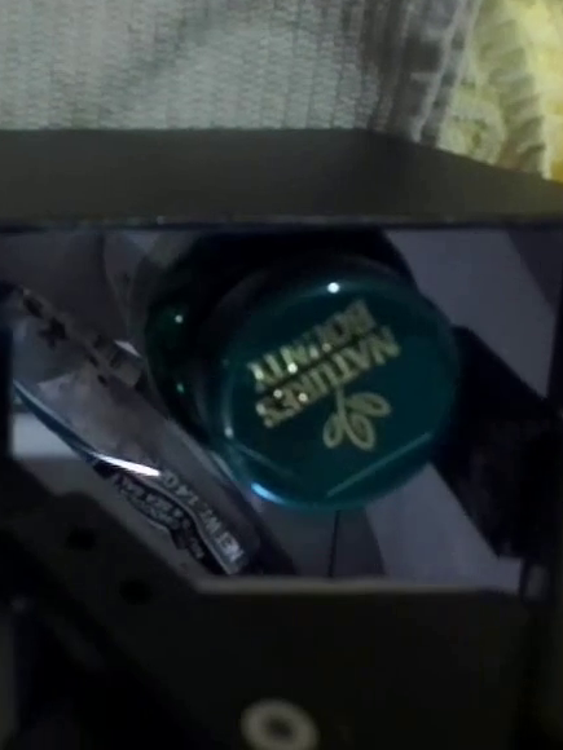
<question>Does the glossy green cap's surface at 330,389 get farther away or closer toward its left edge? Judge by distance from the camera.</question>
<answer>Closer.</answer>
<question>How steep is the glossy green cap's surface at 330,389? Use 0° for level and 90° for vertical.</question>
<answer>9 degrees.</answer>
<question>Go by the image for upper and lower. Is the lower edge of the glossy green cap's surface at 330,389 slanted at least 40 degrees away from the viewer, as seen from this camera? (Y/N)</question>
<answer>N</answer>
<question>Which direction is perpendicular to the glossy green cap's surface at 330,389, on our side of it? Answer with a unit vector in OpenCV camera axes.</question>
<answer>[0.27, 0.25, -0.93]</answer>
